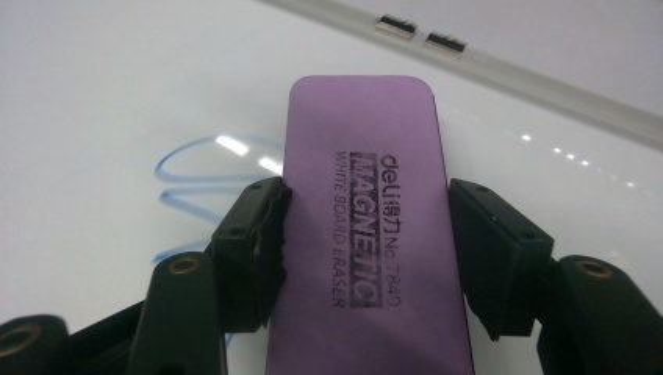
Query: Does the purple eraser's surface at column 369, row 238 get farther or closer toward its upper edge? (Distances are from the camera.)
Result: Farther.
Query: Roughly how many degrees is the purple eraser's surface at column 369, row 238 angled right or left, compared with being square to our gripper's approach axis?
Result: Left by 1°.
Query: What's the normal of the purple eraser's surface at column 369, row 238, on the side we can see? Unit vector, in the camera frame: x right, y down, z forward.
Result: (-0.01, -0.40, -0.92)
